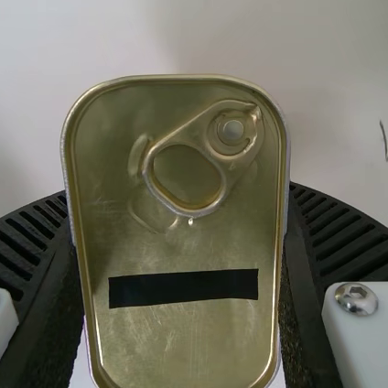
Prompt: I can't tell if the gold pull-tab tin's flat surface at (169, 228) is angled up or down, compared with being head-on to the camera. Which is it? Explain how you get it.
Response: Normal (right, down, forward): (0.04, 0.25, -0.97)
Result: Down.

